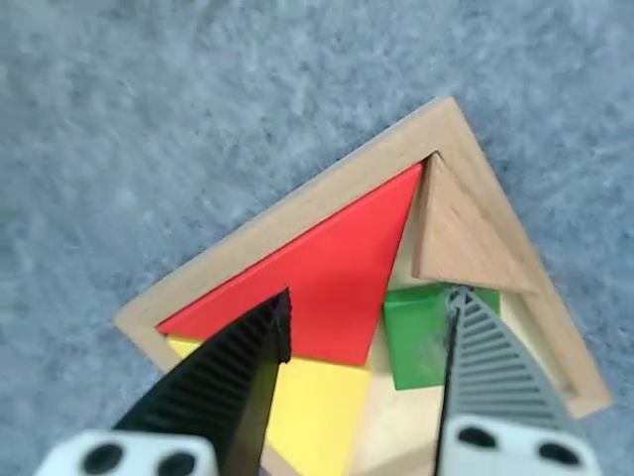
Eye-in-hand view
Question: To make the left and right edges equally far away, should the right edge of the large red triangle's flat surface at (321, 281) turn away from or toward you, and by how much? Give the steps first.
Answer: Normal (right, down, forward): (-0.03, 0.42, -0.91)
Result: turn it away from me by 2°

